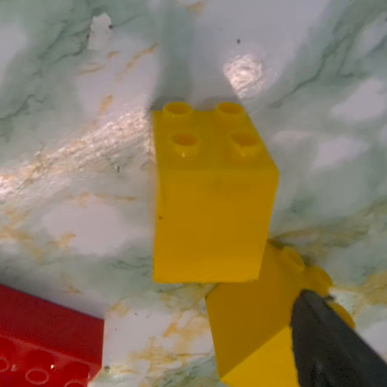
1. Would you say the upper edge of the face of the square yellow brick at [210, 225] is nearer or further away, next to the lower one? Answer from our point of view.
nearer
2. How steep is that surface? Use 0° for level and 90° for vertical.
1°
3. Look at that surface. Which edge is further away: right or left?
the right edge
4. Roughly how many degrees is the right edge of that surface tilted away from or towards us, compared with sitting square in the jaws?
away from us by 1°
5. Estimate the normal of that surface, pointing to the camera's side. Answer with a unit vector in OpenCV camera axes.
[0.16, 0.62, -0.77]
